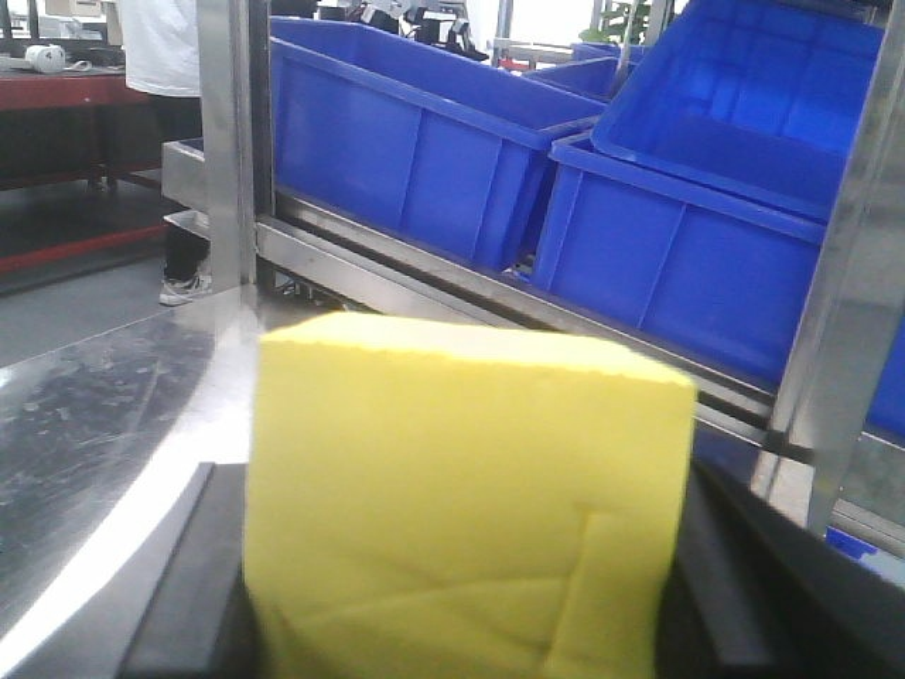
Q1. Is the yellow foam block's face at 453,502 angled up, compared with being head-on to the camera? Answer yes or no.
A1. no

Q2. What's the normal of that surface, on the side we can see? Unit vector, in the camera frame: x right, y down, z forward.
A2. [-0.04, 0.18, -0.98]

